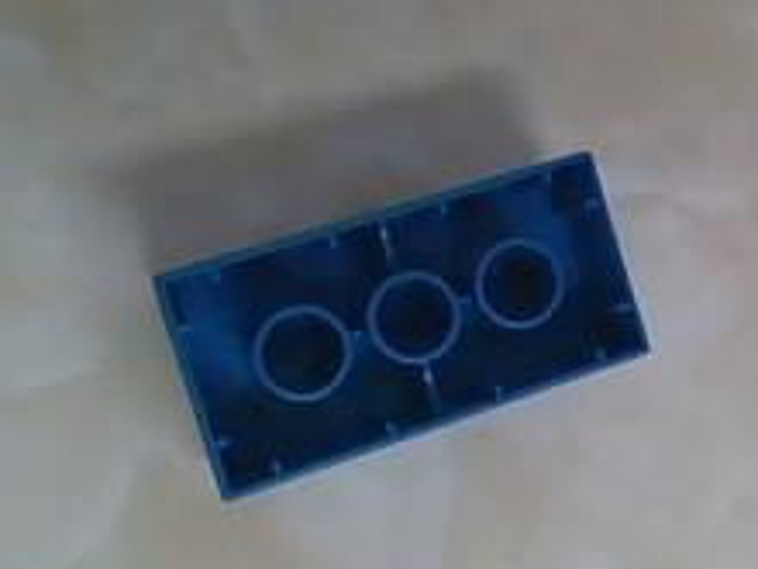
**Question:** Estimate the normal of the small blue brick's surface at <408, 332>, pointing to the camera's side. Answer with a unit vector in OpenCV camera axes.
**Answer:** (0.13, -0.06, -0.99)

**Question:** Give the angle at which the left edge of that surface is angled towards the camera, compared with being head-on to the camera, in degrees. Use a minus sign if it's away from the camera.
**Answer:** 9

